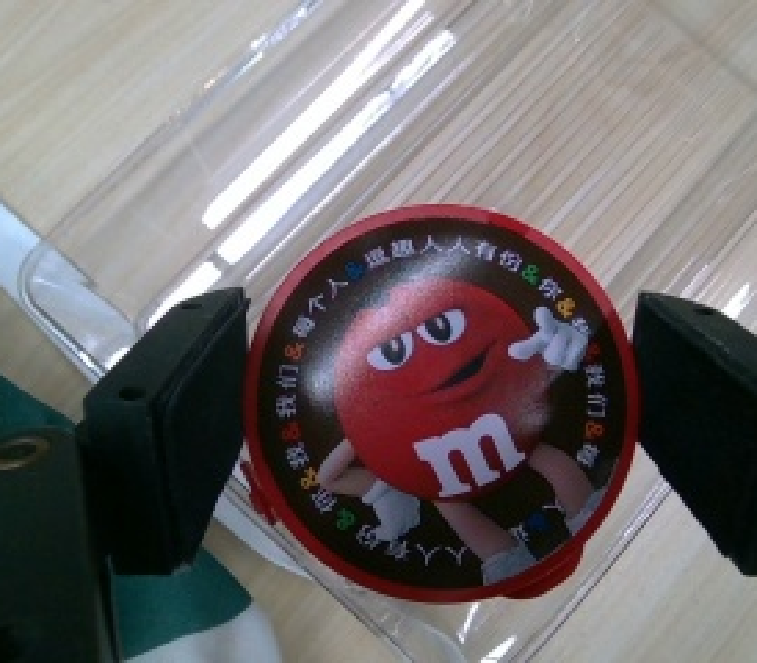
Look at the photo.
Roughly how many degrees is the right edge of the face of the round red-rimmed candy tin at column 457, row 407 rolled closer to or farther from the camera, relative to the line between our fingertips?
1° closer.
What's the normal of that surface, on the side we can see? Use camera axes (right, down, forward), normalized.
x=-0.05, y=-0.05, z=-1.00
